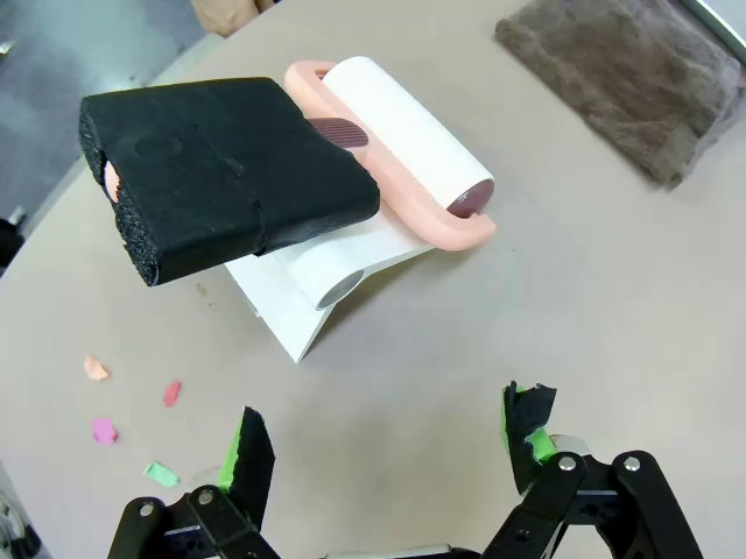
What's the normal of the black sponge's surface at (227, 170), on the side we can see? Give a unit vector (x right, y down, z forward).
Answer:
x=0.47, y=-0.54, z=-0.70
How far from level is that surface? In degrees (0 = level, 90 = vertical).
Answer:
45 deg
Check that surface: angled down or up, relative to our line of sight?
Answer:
Up
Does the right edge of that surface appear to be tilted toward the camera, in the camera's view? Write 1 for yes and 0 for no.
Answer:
0
